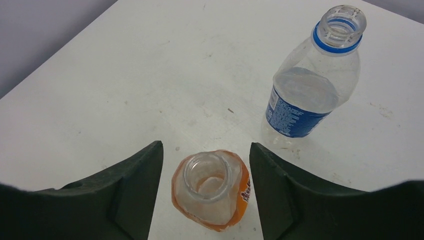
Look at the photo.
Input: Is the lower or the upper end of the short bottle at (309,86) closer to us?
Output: Upper
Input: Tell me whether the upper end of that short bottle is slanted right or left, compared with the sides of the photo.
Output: Right
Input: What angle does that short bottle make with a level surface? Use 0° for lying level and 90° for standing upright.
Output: 83°
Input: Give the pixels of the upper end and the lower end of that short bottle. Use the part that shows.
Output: (360,9) and (268,147)
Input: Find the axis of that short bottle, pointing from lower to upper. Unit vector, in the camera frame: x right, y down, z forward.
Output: (-0.01, -0.45, -0.89)
